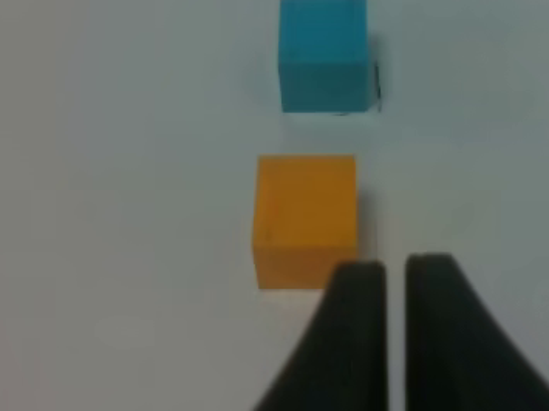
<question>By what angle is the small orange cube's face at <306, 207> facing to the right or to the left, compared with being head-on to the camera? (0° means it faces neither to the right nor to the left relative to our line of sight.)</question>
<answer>5 deg left.</answer>
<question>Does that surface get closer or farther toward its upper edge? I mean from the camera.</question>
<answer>Farther.</answer>
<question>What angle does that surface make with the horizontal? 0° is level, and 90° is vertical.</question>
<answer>4 deg.</answer>
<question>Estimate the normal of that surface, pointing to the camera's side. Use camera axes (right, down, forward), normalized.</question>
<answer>[-0.11, -0.46, -0.88]</answer>
